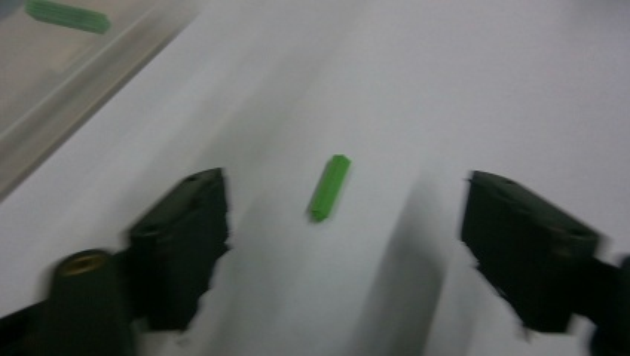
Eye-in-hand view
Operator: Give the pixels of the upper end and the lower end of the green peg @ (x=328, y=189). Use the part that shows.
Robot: (x=343, y=154) and (x=314, y=223)
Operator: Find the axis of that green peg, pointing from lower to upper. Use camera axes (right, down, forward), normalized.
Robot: x=0.38, y=-0.83, z=0.42
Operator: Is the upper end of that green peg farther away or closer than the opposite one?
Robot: farther away
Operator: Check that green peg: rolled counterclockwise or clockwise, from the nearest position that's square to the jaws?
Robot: clockwise
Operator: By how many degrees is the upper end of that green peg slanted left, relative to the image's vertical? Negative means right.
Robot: -23
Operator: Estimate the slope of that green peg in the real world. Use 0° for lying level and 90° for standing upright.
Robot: 0 degrees
